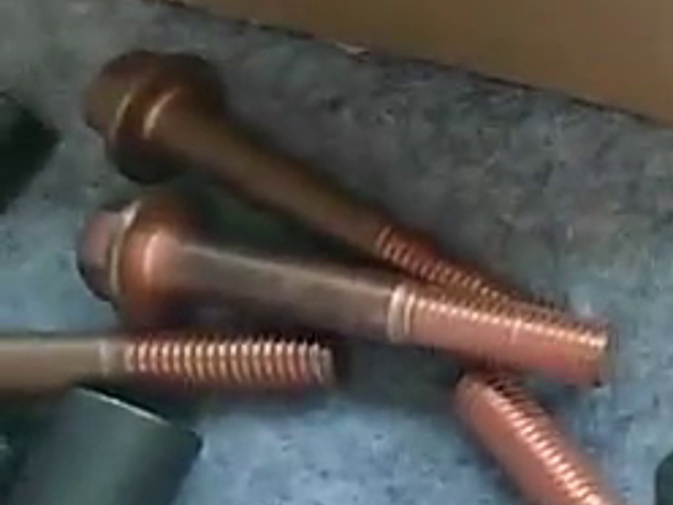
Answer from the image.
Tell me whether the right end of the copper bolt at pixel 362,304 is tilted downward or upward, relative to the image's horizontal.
Downward.
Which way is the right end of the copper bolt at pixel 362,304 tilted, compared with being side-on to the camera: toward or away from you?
Toward me.
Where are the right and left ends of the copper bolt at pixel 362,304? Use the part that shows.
605,354 and 79,245
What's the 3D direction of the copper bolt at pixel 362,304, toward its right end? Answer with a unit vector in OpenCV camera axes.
(0.89, 0.18, -0.42)
